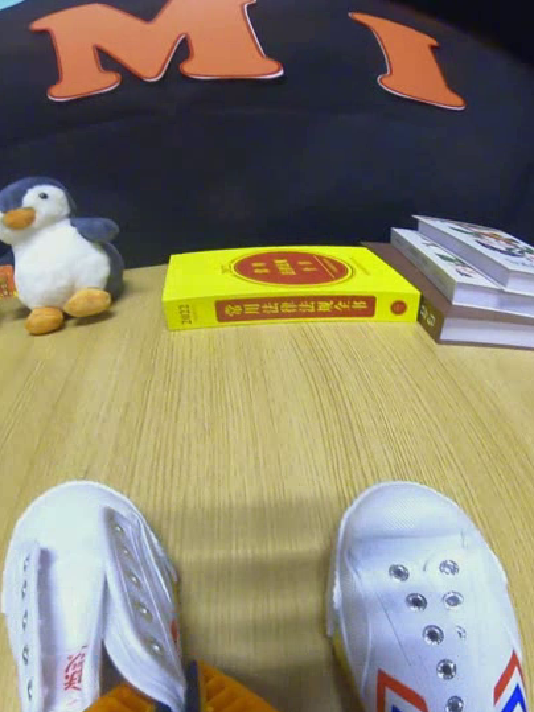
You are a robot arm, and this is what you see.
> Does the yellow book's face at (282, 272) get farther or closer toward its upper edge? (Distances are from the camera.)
farther
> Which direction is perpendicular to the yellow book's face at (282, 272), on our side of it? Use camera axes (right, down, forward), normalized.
(-0.01, -0.84, -0.55)
